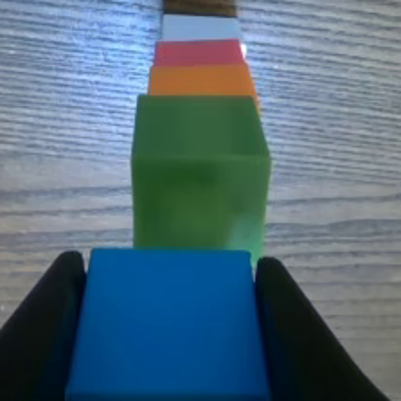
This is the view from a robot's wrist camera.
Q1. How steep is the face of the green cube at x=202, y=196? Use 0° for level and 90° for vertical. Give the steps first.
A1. Normal (right, down, forward): [0.03, 0.51, -0.86]
Up: [0.04, 0.57, -0.82]
Result: 5 degrees

